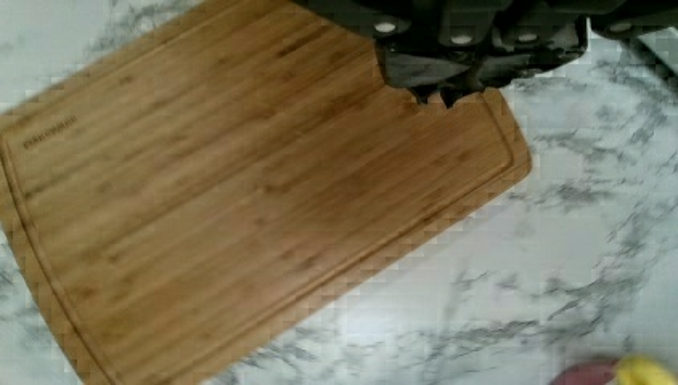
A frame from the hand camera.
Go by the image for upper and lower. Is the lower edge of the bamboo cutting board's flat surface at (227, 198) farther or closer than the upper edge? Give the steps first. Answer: Normal (right, down, forward): (-0.02, -0.19, -0.98)
Result: closer
